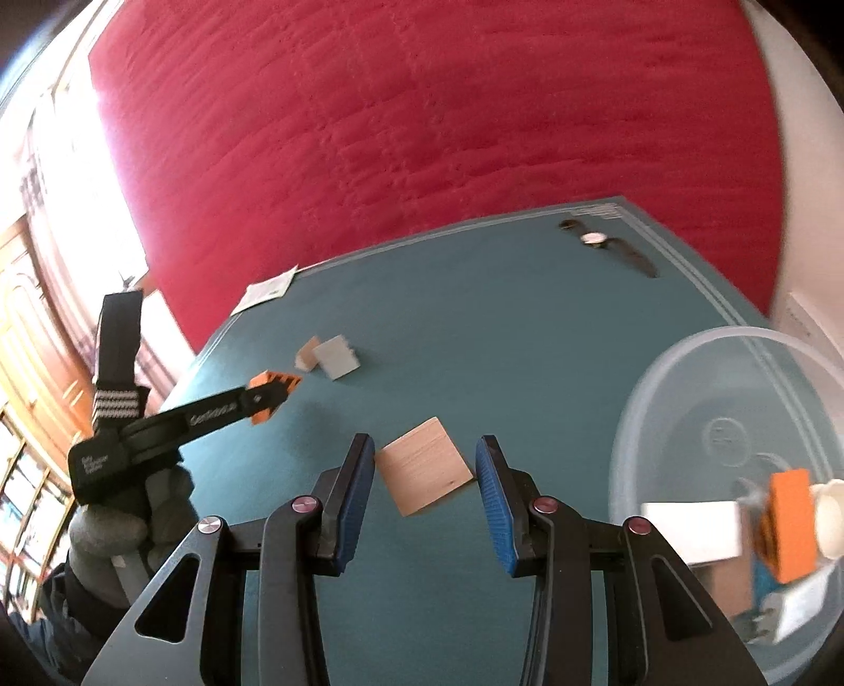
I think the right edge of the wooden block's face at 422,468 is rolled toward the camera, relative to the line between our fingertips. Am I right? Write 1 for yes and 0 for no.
1
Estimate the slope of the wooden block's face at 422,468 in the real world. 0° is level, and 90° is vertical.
16°.
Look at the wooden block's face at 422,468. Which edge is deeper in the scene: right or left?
Left.
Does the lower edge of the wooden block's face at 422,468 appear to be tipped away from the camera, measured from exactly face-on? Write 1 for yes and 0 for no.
0
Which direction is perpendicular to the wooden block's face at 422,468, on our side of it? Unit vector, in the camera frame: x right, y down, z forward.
(-0.31, -0.55, -0.78)
